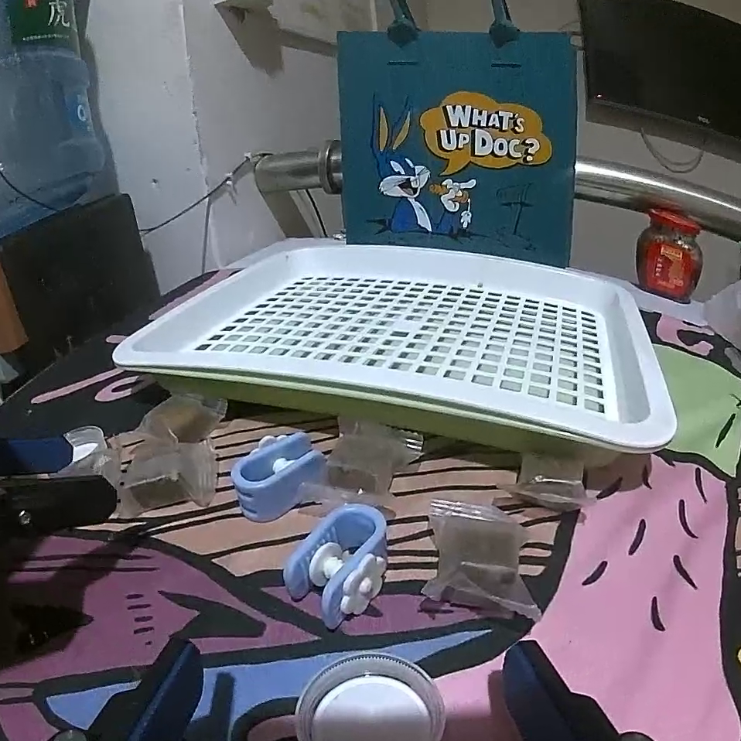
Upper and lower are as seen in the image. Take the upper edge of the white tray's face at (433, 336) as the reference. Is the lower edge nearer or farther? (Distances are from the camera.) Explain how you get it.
Normal (right, down, forward): [-0.04, -0.88, -0.47]
Result: Nearer.
